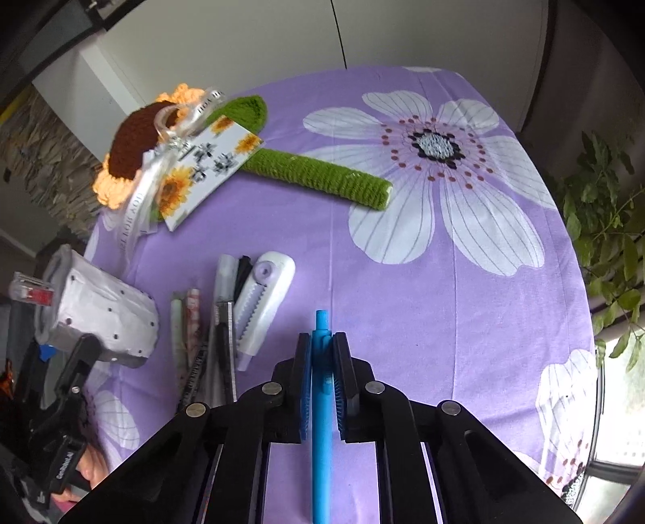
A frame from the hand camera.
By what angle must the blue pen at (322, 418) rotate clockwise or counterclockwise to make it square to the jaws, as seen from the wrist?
0 degrees
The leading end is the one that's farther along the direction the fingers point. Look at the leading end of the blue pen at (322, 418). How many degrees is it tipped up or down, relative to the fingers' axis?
Up by 63 degrees
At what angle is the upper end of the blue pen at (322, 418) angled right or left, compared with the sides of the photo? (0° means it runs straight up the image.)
0 degrees
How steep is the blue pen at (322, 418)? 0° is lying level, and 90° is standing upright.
10 degrees
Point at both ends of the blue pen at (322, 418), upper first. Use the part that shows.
(322, 310) and (321, 523)
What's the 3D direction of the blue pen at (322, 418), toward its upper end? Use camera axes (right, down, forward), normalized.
x=0.00, y=-0.96, z=0.26
